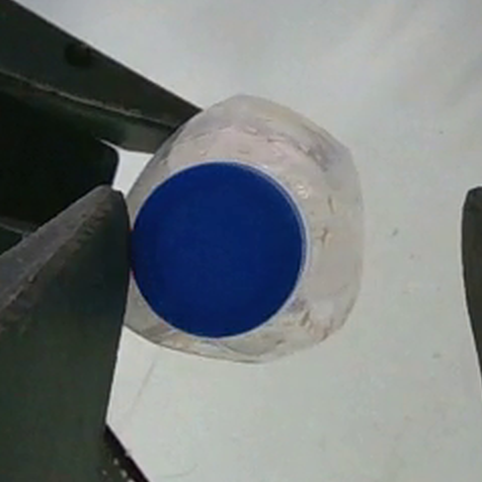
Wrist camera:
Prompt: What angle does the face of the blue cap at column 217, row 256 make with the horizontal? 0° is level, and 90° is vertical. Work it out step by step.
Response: Normal (right, down, forward): (-0.22, 0.00, -0.98)
Up: (-0.39, -0.23, -0.89)
Result: 17 degrees

